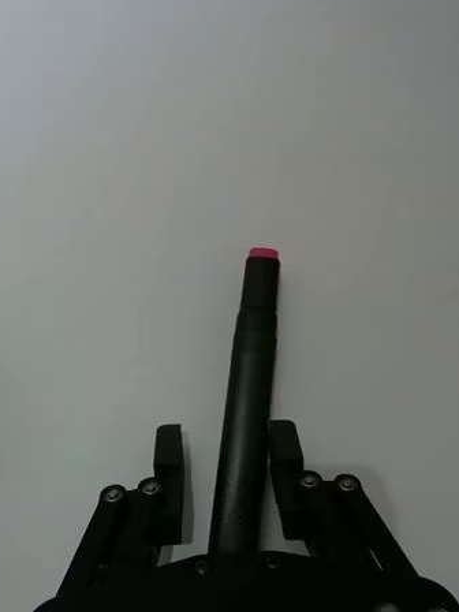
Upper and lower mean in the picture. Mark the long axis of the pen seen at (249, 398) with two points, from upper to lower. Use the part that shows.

(264, 247) and (233, 564)

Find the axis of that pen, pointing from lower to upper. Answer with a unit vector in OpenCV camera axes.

x=0.11, y=-0.88, z=0.45

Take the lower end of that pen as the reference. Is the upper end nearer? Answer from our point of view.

No.

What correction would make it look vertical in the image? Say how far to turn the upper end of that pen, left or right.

Turn it left by 6°.

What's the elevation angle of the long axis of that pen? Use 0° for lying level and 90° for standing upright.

3°.

